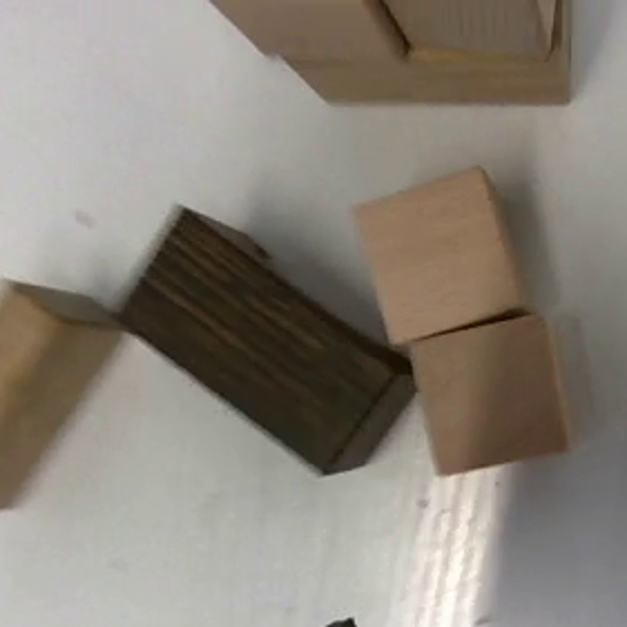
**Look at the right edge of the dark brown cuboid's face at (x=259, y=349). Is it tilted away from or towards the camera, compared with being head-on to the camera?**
Towards the camera

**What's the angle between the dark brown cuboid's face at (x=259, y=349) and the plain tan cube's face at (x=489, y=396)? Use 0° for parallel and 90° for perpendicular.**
2 degrees

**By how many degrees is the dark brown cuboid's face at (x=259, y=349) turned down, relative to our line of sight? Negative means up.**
-3

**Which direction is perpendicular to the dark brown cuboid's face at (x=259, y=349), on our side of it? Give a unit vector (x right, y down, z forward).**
x=-0.35, y=-0.08, z=-0.93

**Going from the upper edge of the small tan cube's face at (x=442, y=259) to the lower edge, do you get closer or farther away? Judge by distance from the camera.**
Closer

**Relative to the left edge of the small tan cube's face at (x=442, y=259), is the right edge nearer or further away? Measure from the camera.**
Nearer

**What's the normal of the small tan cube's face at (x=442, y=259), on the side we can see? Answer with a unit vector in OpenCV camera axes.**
x=-0.35, y=-0.09, z=-0.93

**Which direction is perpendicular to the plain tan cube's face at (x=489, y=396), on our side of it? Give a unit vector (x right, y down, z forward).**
x=-0.31, y=-0.09, z=-0.95

